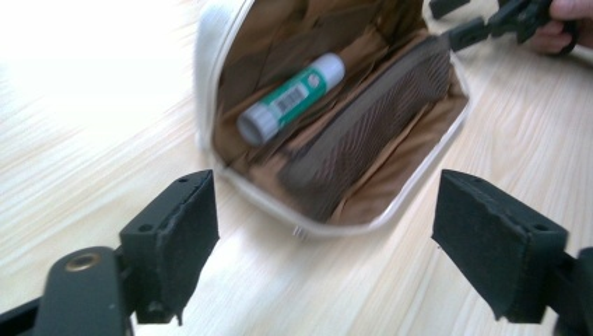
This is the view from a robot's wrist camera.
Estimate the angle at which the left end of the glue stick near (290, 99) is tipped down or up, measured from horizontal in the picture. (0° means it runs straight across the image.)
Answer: down by 37 degrees
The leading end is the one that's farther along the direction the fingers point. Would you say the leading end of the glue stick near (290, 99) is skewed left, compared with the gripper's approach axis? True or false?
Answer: false
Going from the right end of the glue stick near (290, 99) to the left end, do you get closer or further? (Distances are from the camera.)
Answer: closer
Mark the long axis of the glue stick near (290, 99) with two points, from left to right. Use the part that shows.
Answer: (242, 136) and (341, 61)
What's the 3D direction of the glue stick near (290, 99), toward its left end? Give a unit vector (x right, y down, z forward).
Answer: [-0.66, 0.60, -0.45]
